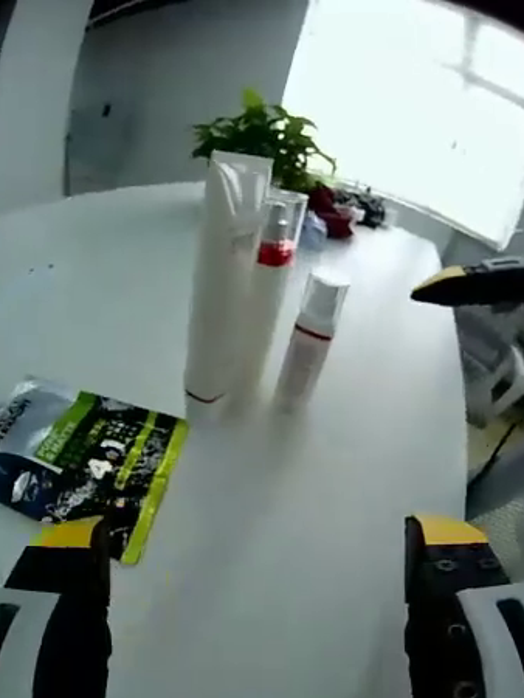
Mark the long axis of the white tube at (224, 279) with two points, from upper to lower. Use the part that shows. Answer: (245, 155) and (206, 405)
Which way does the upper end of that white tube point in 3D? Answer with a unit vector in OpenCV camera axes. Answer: (0.20, -0.82, -0.53)
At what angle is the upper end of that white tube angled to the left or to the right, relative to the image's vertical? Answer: 9 degrees right
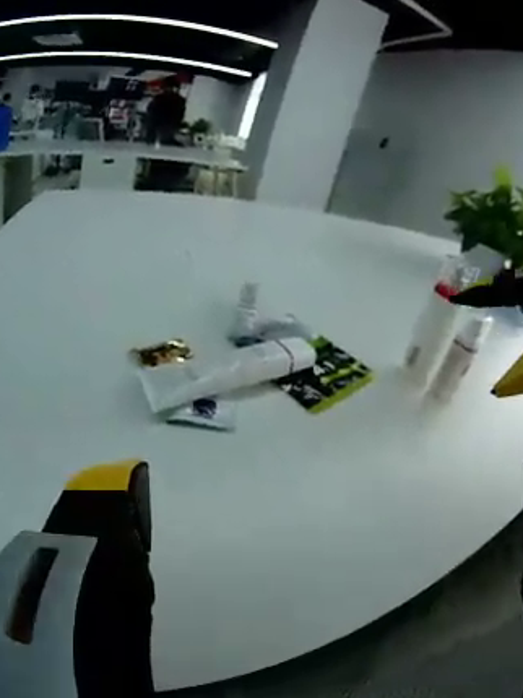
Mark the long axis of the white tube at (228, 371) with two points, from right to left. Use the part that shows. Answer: (313, 347) and (144, 393)
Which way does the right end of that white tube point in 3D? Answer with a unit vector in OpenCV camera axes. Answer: (0.87, -0.22, 0.44)
